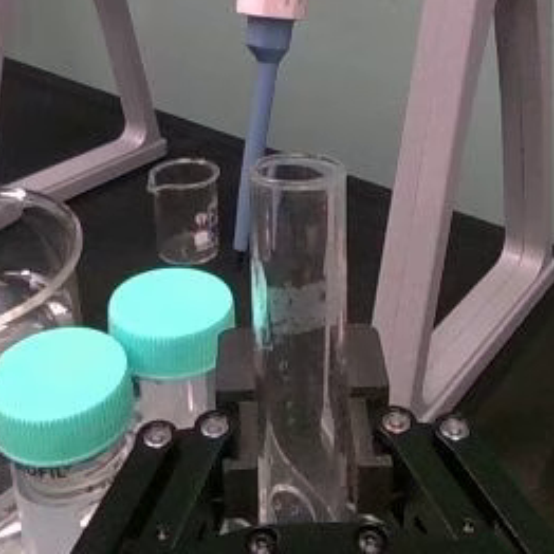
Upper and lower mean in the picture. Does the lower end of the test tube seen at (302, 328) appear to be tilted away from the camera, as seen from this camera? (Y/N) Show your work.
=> Ends: lower (302, 524); upper (301, 155)
Axis, upper to lower (right, down, forward): [0.00, 0.94, 0.34]
Result: Y
